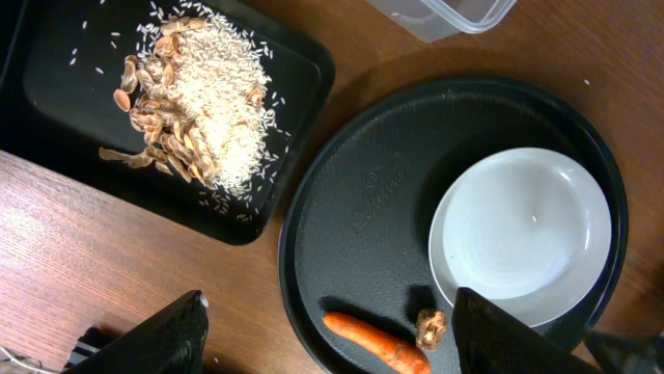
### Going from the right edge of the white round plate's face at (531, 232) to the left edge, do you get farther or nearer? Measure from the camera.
Nearer.

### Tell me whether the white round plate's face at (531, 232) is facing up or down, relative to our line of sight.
Down.

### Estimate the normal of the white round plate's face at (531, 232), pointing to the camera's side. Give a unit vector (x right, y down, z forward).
x=0.10, y=0.22, z=-0.97

